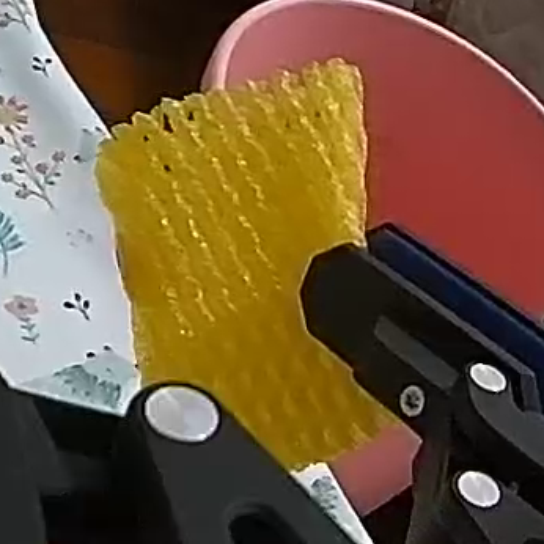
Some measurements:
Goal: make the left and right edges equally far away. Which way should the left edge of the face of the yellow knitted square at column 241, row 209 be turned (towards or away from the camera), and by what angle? turn it towards the camera by 3°
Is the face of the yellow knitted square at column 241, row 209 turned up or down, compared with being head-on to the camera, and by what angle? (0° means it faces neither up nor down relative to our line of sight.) up by 16°
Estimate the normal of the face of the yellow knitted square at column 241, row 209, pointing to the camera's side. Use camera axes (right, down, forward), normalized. [-0.01, -0.21, -0.98]
